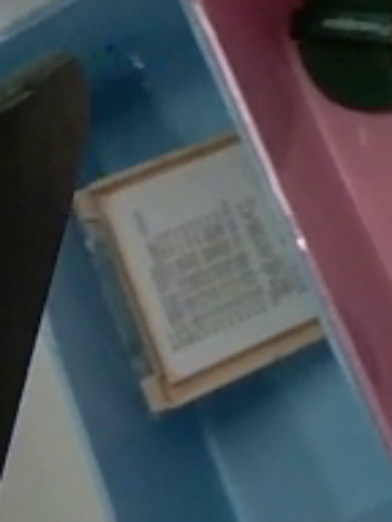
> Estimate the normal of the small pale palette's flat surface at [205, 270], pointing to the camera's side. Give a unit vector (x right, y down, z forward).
(-0.04, -0.17, -0.98)
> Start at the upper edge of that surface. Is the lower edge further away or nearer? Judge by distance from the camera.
Nearer.
